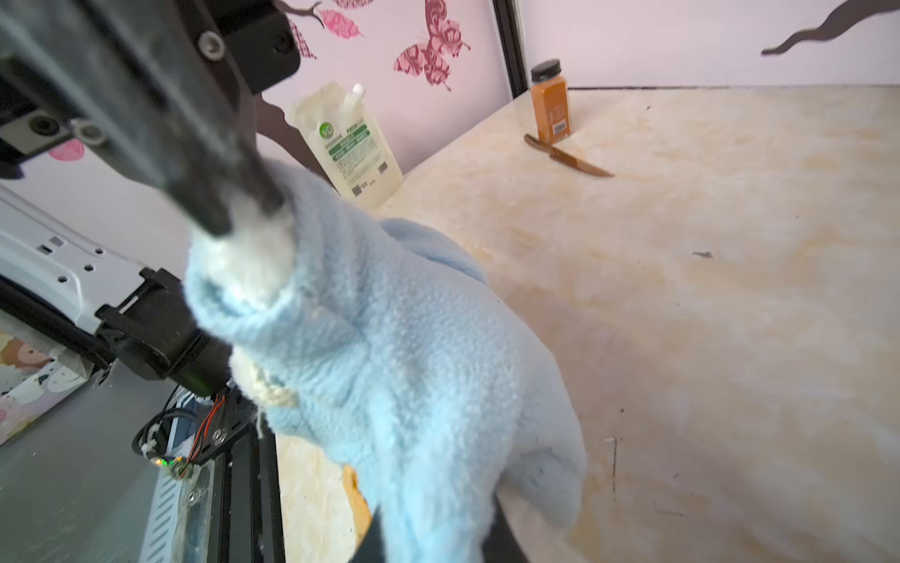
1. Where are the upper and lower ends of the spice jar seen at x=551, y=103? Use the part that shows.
x=544, y=61 and x=556, y=142
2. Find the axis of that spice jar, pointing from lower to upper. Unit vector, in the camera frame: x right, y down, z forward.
x=-0.34, y=-0.73, z=-0.59
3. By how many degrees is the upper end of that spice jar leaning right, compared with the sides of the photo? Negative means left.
-9
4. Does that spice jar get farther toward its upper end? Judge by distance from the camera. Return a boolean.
false
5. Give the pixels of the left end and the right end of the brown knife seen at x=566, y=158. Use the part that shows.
x=523, y=138 and x=611, y=179
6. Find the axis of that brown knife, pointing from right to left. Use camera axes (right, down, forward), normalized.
x=-0.34, y=-0.57, z=0.75
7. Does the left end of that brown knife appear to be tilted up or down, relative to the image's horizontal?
up
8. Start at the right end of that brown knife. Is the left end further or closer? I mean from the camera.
further
